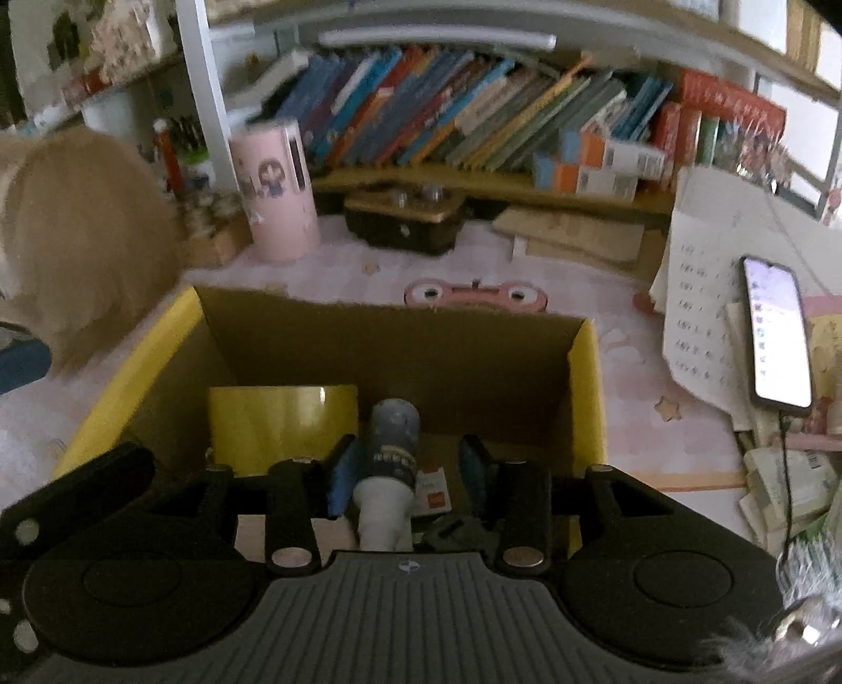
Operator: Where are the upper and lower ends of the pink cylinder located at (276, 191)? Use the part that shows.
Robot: (260, 123) and (294, 259)
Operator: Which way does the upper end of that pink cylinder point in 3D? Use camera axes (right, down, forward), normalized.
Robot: (-0.06, -0.73, -0.68)
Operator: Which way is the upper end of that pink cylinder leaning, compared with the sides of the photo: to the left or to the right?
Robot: to the left
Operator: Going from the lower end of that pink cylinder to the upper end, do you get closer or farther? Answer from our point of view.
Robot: closer
